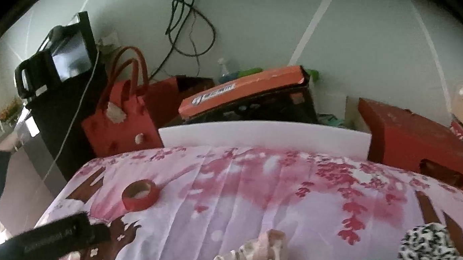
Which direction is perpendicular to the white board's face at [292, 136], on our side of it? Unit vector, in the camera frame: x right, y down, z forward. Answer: (-0.36, 0.16, -0.92)
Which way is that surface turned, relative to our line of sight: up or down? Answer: Down
